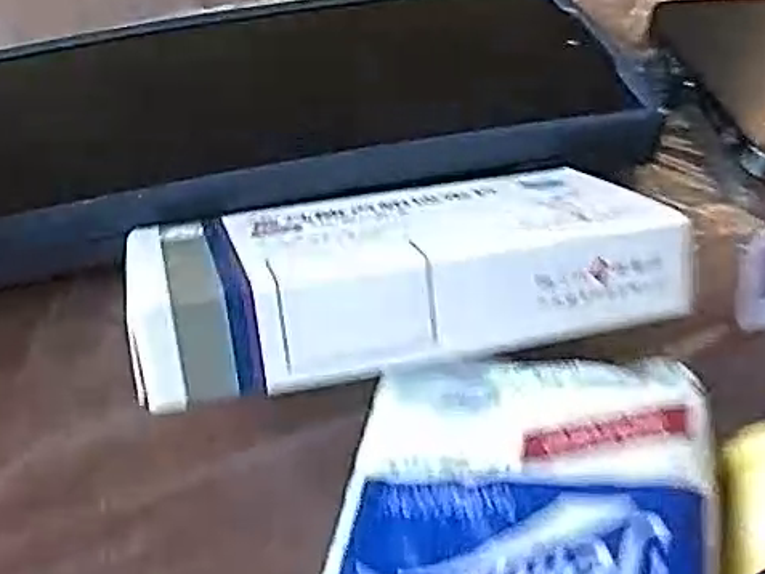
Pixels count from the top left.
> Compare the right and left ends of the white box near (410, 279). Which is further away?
the right end
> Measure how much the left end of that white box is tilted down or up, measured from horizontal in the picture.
9° down
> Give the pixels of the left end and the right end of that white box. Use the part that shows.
(126, 324) and (693, 235)
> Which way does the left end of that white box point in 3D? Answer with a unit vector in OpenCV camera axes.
x=-0.96, y=0.15, z=-0.24
